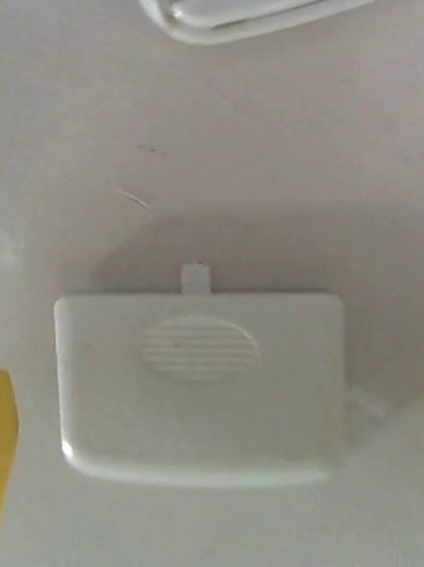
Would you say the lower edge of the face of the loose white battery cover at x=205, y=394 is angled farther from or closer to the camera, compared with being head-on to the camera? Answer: farther from the camera
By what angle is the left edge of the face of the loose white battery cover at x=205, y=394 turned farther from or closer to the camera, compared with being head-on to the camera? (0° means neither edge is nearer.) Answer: 3° farther from the camera
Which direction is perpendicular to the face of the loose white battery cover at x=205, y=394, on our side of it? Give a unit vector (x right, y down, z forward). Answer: [-0.03, 0.27, -0.96]
